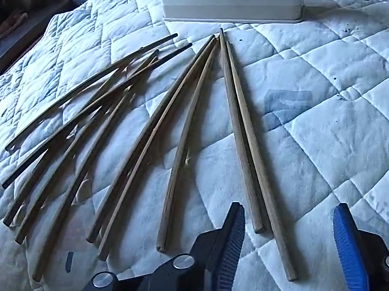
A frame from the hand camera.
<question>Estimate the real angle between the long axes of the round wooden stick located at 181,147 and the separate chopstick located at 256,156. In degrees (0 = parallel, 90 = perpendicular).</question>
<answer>16°</answer>
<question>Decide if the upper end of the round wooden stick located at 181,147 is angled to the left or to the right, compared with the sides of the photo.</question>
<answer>To the right</answer>
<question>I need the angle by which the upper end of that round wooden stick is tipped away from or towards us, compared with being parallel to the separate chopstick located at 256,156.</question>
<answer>5° towards us</answer>
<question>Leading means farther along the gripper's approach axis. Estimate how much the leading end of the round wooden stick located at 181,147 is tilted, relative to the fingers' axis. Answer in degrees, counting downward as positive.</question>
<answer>-37</answer>
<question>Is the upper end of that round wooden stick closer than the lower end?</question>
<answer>Nope</answer>
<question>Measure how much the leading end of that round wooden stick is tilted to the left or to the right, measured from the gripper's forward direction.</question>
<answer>1° to the left</answer>
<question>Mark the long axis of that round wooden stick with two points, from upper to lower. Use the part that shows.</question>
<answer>213,46 and 159,251</answer>
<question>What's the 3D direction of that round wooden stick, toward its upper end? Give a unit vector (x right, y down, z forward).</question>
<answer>(0.19, -0.79, 0.58)</answer>
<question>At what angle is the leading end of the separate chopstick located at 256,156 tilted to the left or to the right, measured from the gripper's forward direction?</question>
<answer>20° to the left</answer>
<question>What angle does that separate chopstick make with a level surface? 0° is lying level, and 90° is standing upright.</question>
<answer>0°</answer>
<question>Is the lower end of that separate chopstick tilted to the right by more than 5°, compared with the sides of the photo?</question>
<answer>Yep</answer>
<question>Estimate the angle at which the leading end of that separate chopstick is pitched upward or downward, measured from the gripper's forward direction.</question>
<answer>37° upward</answer>
